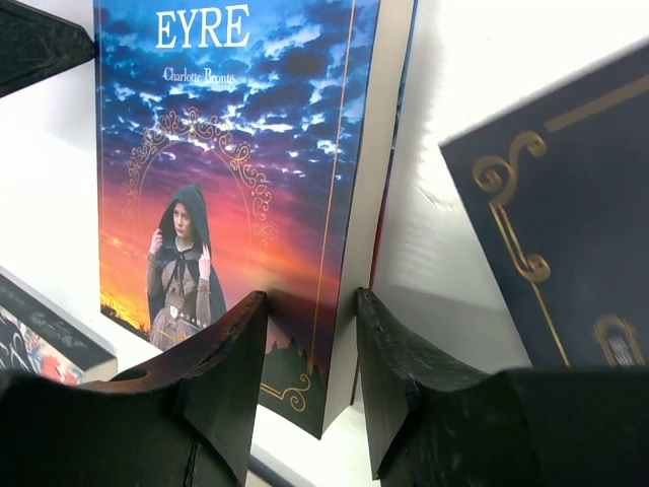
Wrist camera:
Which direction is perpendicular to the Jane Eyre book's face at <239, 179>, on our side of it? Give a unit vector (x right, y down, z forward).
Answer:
(-0.55, 0.15, -0.82)
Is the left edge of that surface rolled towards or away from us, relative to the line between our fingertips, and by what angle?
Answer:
Away by 32 degrees
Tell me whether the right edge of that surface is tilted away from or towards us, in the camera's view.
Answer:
Towards
